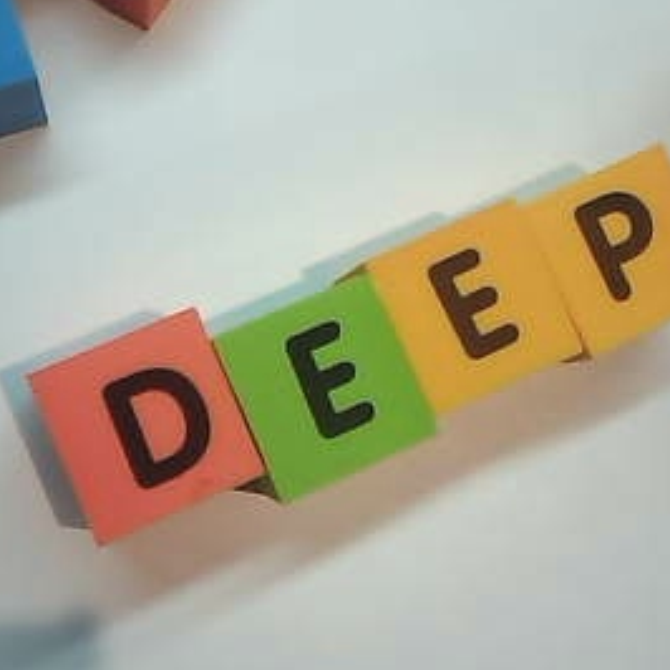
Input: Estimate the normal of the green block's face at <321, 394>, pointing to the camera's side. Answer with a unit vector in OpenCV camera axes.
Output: [0.19, -0.07, -0.98]
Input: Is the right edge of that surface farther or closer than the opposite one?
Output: Farther.
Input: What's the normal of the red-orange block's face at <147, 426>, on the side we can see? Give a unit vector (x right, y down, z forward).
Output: [0.17, -0.07, -0.98]
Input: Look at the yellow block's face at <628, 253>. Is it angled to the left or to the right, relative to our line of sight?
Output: Right.
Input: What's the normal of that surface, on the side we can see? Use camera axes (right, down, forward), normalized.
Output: [0.16, -0.09, -0.98]
